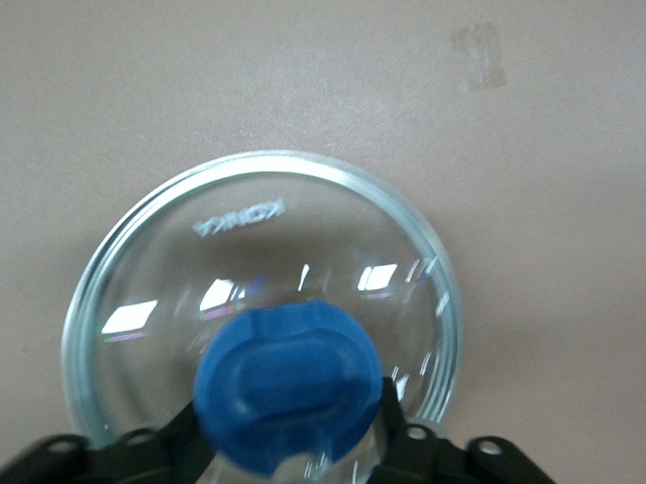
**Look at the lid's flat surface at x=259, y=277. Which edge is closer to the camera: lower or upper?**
upper

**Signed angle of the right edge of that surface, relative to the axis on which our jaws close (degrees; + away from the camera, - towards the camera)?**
5

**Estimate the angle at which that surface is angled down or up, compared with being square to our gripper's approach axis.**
down by 4°

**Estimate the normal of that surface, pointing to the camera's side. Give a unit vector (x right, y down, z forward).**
[0.08, 0.14, -0.99]

